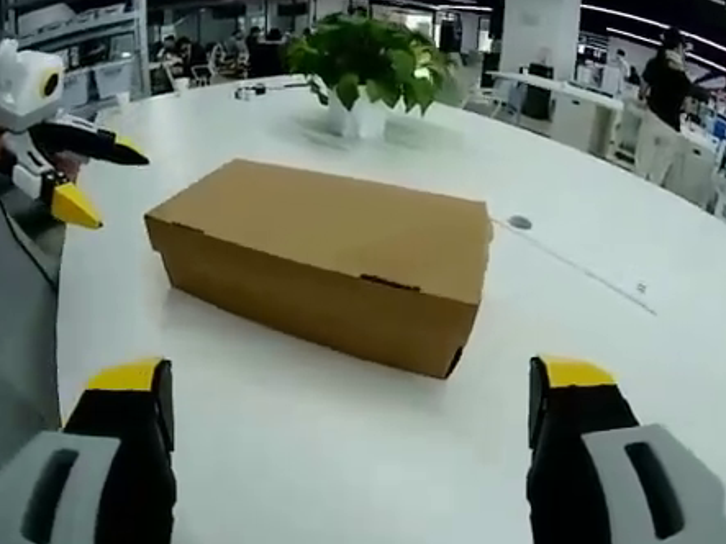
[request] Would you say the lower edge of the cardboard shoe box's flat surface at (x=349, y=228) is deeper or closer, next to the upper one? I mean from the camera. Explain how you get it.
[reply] Normal (right, down, forward): (0.04, -0.77, -0.63)
Result: closer
